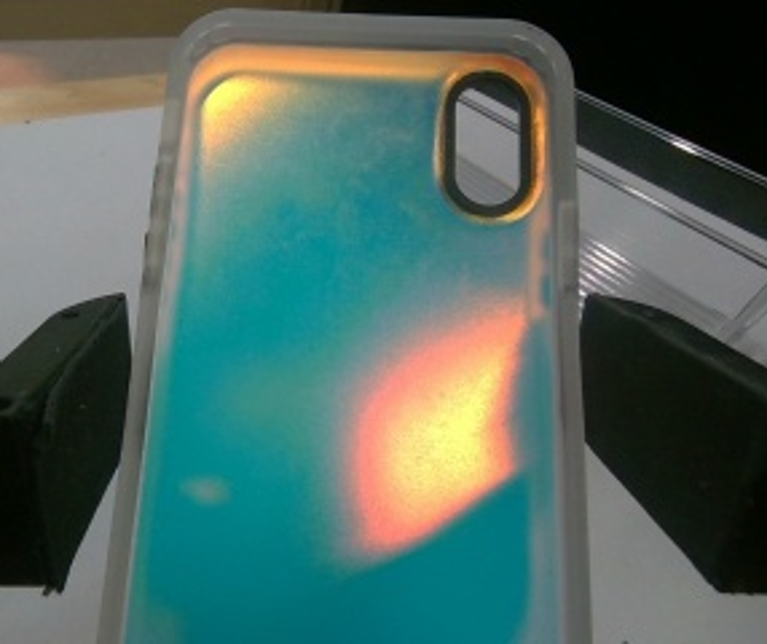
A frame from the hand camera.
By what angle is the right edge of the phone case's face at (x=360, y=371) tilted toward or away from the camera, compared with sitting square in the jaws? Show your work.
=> Normal (right, down, forward): x=0.13, y=-0.16, z=-0.98
Line between the fingertips: x=0.99, y=0.00, z=0.15
Result: toward by 1°
